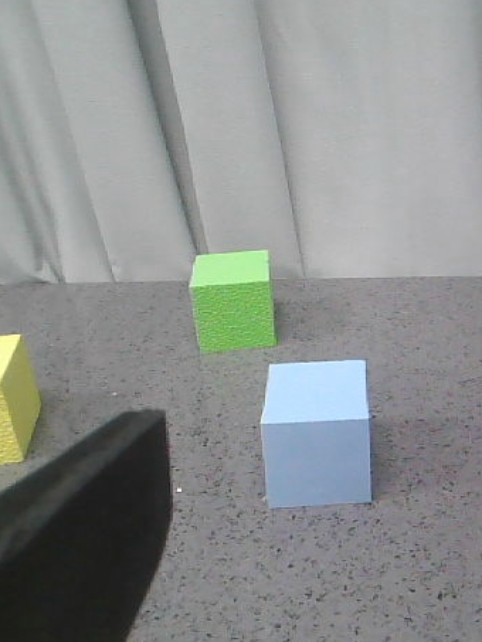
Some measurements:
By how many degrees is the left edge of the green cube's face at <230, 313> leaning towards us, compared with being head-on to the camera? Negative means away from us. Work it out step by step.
Normal (right, down, forward): (0.01, 0.51, -0.86)
Result: 0
